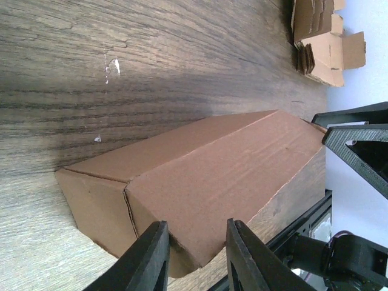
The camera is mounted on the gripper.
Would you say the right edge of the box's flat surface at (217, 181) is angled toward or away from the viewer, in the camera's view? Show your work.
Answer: Normal (right, down, forward): [0.26, -0.77, -0.58]
Result: Away
